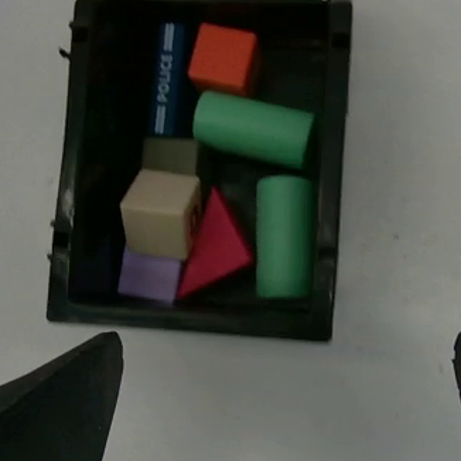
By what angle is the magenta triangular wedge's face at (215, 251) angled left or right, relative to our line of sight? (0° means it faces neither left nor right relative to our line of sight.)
left by 12°
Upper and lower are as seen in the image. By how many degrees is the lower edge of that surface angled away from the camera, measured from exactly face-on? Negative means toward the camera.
-4
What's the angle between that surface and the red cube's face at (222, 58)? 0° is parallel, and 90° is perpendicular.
5°
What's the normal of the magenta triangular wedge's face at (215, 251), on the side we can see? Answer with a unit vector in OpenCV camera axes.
(-0.18, -0.11, -0.98)
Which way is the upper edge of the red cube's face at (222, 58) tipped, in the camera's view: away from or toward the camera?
away from the camera
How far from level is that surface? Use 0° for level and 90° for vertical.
7°
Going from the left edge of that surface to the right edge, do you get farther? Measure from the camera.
no
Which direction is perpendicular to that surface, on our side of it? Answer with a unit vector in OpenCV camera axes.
(-0.14, -0.19, -0.97)
